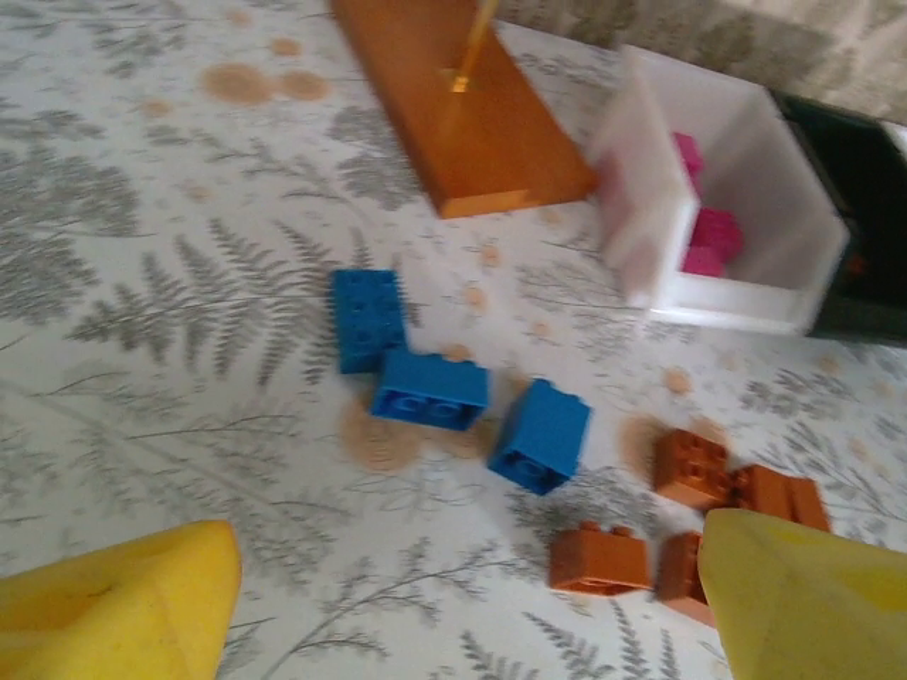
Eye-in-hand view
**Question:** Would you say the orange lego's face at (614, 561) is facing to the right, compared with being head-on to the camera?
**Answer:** yes

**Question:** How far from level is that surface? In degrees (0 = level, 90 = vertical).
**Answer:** 1°

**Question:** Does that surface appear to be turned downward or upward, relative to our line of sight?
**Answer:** up

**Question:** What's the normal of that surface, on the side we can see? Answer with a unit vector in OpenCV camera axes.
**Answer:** (0.29, -0.49, -0.82)

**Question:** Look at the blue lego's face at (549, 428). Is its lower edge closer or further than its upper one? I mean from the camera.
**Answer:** closer

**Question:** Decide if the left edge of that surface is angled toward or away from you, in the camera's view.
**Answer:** toward

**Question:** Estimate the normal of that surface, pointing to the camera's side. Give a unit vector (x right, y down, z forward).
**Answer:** (0.30, -0.51, -0.80)

